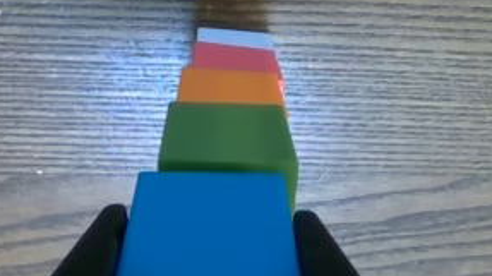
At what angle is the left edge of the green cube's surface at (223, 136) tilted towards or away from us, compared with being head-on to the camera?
Towards us by 1°.

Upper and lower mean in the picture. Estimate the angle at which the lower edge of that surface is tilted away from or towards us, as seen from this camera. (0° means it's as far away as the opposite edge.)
Towards us by 59°.

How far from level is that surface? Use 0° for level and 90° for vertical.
85°.

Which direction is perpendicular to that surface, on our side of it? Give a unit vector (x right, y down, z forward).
x=0.03, y=-0.86, z=-0.51

